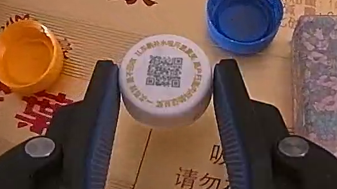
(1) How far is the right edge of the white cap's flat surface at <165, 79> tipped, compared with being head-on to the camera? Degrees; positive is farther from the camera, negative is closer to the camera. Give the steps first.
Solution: Normal (right, down, forward): (-0.05, -0.35, -0.94)
Result: -4
